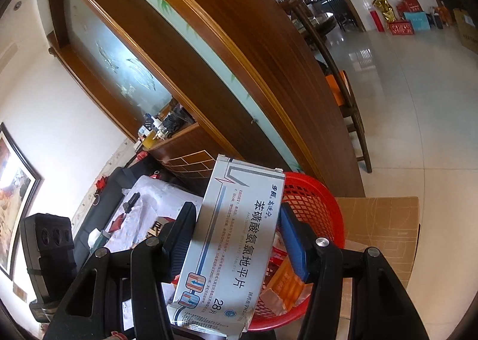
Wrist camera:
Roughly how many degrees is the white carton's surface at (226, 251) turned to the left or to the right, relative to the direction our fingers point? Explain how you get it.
Normal (right, down, forward): (0.01, -0.40, -0.92)
Fingers: (-0.02, -0.31, 0.95)
Result: 1° left
